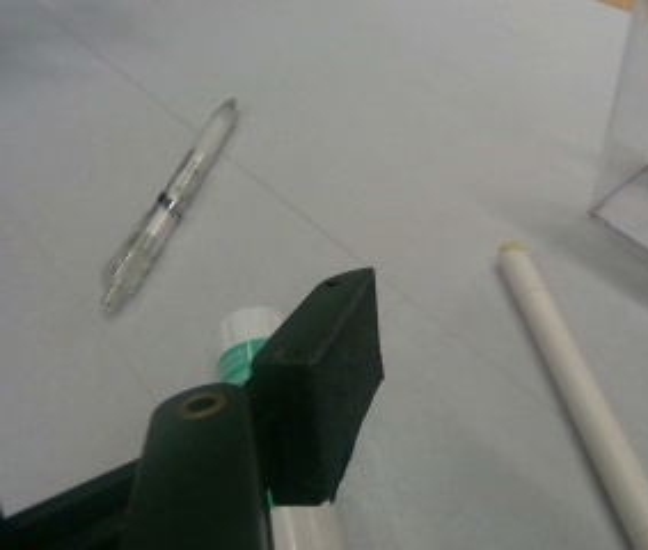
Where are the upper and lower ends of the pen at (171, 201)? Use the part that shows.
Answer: (235, 100) and (103, 310)
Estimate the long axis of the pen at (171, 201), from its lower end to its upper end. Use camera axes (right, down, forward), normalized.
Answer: (0.24, -0.79, 0.57)
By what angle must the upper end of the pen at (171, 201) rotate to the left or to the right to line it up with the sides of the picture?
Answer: turn it to the left by 32 degrees
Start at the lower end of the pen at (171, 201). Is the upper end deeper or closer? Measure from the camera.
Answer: deeper
